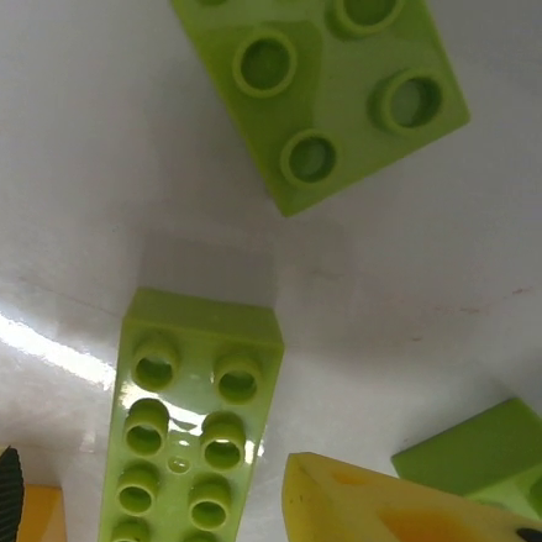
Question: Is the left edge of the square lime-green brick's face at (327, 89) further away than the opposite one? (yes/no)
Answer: no

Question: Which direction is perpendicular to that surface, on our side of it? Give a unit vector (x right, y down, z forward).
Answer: x=0.09, y=0.34, z=-0.94

